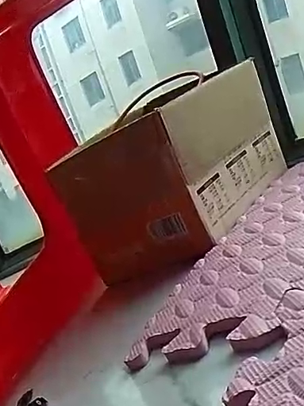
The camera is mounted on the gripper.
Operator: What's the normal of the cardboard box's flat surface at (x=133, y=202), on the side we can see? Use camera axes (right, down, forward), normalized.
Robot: (-0.50, 0.43, -0.75)
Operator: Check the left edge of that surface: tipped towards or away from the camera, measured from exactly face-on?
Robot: away
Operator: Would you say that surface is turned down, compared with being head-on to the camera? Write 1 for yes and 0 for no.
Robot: 1
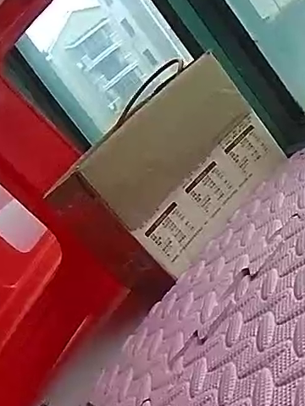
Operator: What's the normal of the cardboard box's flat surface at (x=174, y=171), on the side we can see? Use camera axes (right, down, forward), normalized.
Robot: (0.36, -0.11, -0.93)
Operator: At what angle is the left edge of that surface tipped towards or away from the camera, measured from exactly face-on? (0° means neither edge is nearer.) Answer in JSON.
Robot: {"direction": "towards", "degrees": 23}
